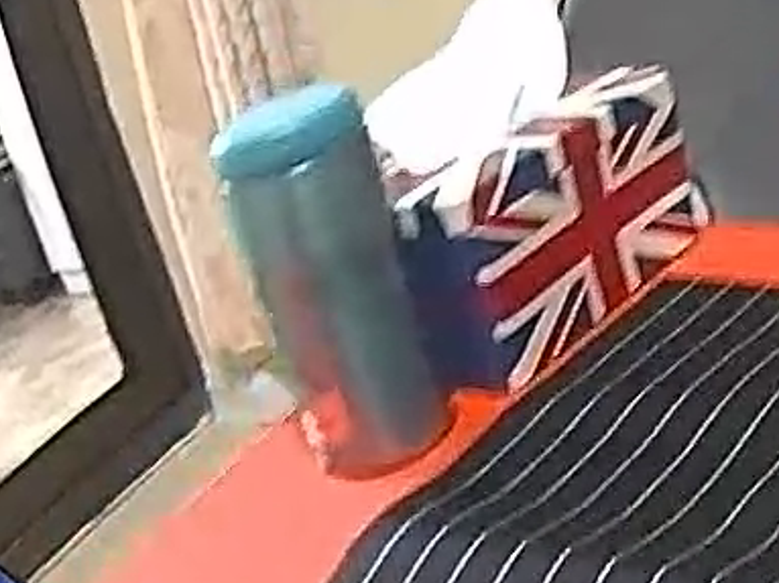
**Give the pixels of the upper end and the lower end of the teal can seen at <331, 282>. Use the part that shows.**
<281, 94> and <389, 469>

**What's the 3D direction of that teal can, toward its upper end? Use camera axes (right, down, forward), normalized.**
x=-0.28, y=-0.91, z=-0.32

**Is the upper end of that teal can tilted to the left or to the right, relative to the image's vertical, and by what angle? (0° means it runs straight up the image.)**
16 degrees to the left

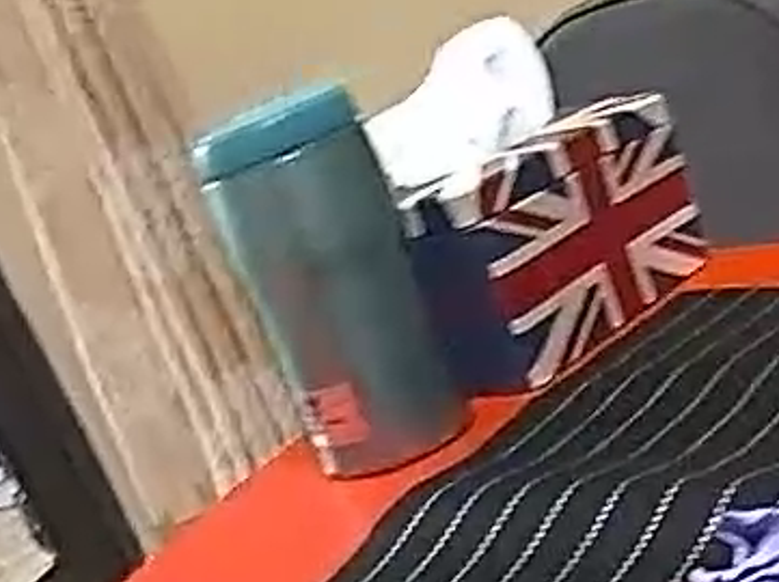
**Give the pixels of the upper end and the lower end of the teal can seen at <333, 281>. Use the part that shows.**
<265, 102> and <404, 463>

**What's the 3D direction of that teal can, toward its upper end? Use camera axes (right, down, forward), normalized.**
x=-0.34, y=-0.92, z=-0.18

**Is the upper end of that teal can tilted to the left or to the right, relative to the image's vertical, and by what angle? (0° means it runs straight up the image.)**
21 degrees to the left

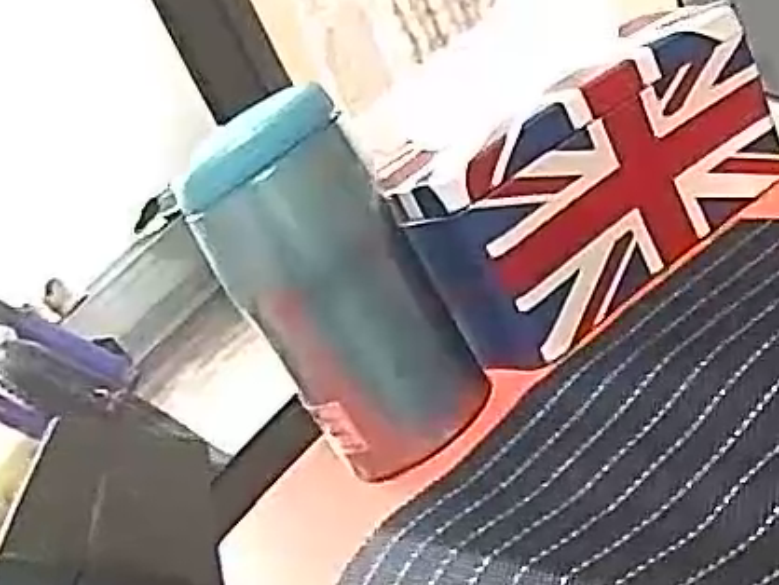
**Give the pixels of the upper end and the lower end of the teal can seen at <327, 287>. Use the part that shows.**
<230, 119> and <432, 455>

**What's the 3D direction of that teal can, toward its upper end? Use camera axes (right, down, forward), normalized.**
x=-0.51, y=-0.82, z=-0.27

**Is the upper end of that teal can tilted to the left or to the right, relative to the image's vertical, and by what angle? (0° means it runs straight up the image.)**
31 degrees to the left

